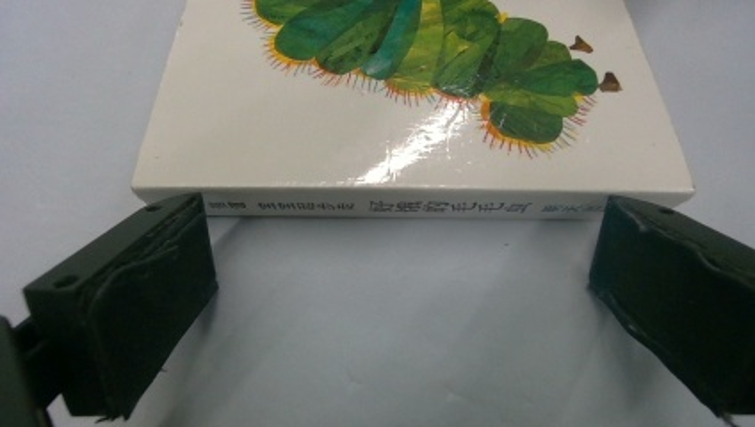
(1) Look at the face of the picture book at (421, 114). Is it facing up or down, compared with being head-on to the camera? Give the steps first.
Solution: Normal (right, down, forward): (0.01, -0.39, -0.92)
Result: Up.
